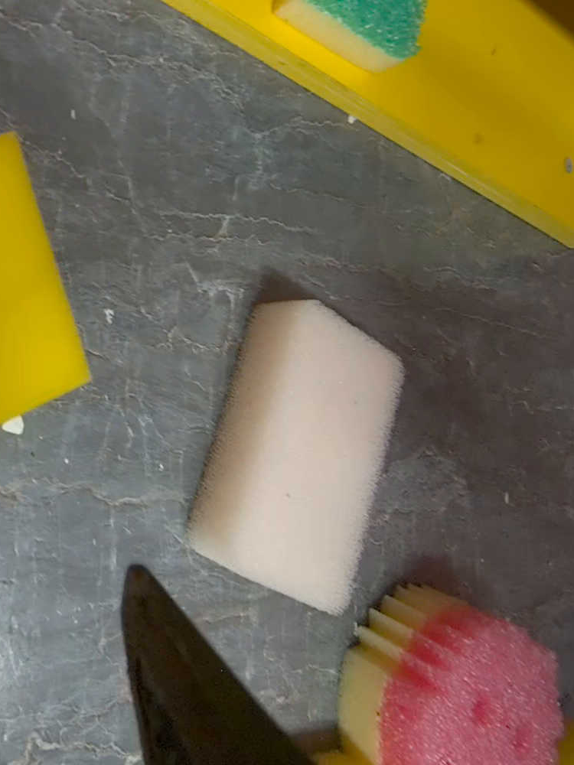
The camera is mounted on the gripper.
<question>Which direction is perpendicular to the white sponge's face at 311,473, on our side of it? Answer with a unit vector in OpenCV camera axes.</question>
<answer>(0.76, 0.06, -0.65)</answer>
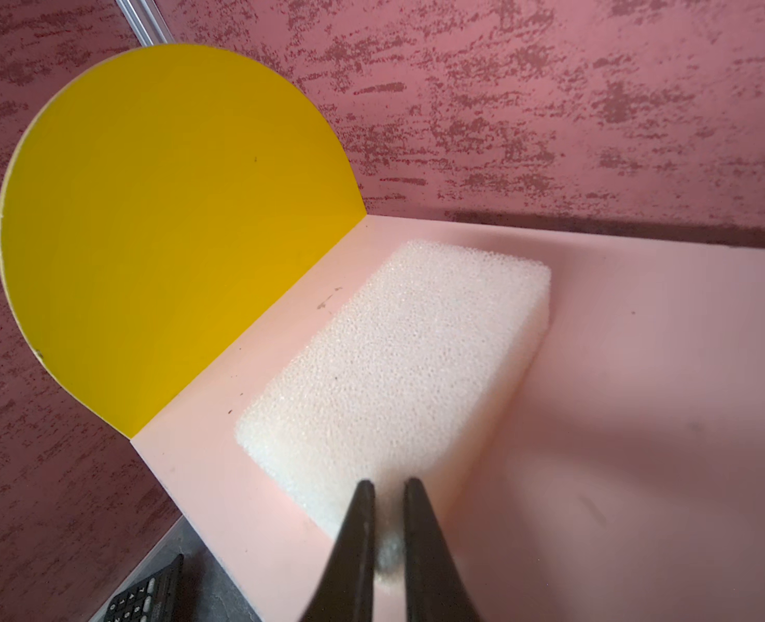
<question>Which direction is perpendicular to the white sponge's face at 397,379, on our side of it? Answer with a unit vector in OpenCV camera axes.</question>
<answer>(-0.29, -0.68, -0.67)</answer>
